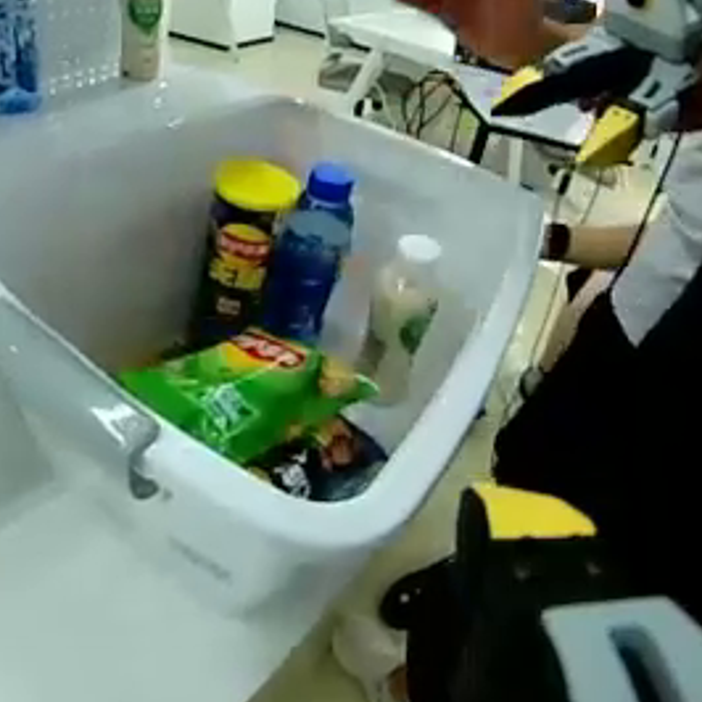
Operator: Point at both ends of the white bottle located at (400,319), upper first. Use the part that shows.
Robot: (421,235) and (375,403)
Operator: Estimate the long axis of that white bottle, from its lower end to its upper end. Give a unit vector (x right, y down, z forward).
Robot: x=0.17, y=-0.75, z=-0.63
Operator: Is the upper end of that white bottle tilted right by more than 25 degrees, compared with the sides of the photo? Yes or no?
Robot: no
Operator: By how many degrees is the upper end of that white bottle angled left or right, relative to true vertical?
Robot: left by 6 degrees
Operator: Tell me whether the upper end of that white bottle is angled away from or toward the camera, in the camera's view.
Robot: toward the camera
